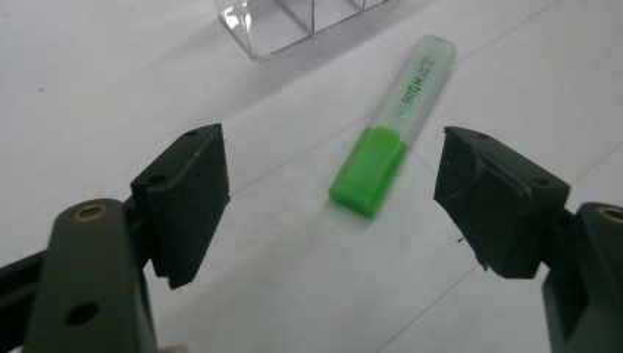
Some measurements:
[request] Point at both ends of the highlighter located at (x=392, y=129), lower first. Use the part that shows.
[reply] (x=349, y=208) and (x=441, y=38)
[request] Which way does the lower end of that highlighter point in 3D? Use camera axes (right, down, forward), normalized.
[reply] (-0.49, 0.79, -0.37)
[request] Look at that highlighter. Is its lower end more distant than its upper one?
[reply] no
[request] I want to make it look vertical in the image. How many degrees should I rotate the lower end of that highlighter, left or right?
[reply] turn it right by 29 degrees
